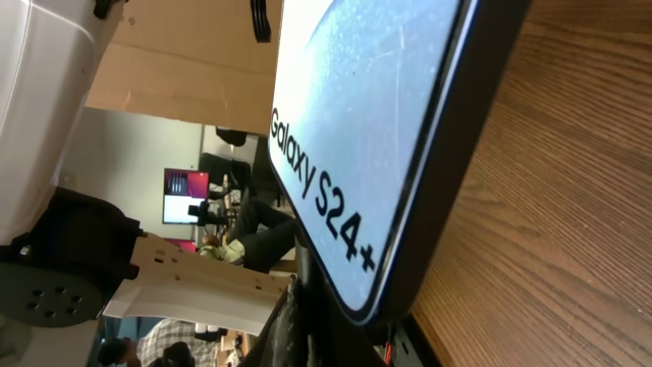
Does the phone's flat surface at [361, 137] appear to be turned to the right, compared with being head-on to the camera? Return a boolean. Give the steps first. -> Normal (right, down, forward): x=-0.91, y=-0.02, z=-0.41
Result: false
